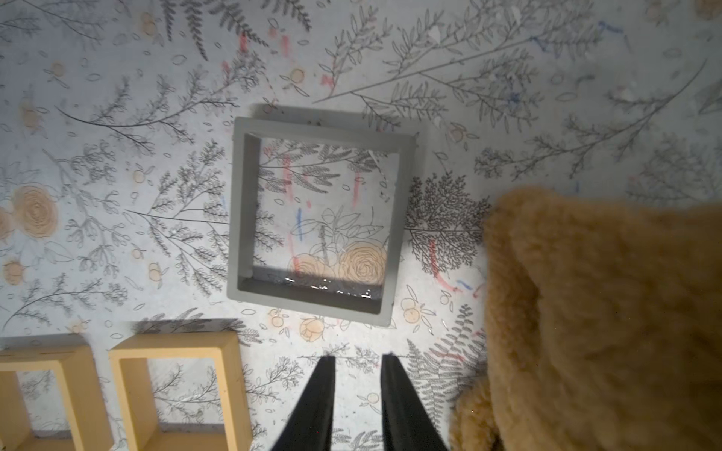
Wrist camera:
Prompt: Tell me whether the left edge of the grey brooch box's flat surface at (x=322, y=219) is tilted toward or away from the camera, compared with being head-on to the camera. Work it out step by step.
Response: Normal (right, down, forward): (-0.10, 0.14, -0.99)
Result: Away from the camera

